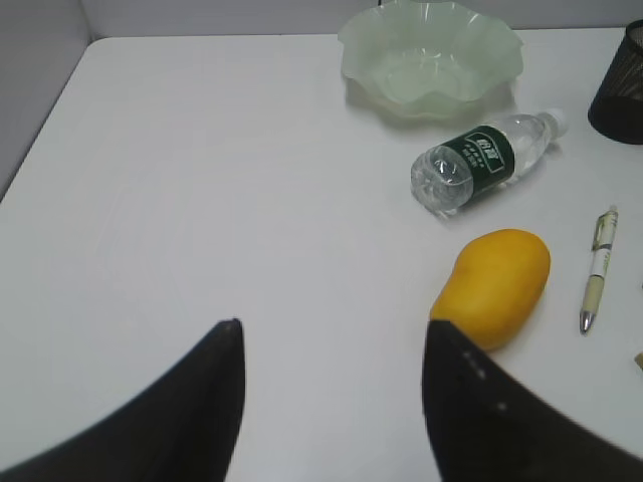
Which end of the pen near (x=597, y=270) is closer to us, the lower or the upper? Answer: The lower end
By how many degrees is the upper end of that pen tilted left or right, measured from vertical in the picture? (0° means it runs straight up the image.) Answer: 11° right
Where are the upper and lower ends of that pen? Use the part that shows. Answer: (x=610, y=205) and (x=585, y=334)
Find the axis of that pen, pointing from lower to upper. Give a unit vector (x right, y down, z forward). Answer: (0.47, -0.69, 0.56)
